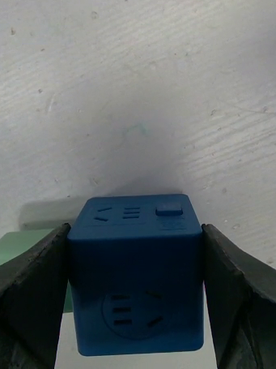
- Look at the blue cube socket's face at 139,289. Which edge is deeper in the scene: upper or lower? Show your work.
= Normal (right, down, forward): (-0.02, 0.21, -0.98)
Result: The lower edge.
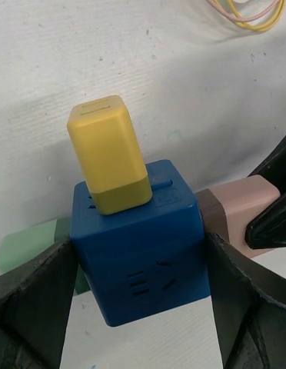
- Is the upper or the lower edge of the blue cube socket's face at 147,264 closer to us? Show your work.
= Normal (right, down, forward): (0.14, 0.31, -0.94)
Result: The upper edge.
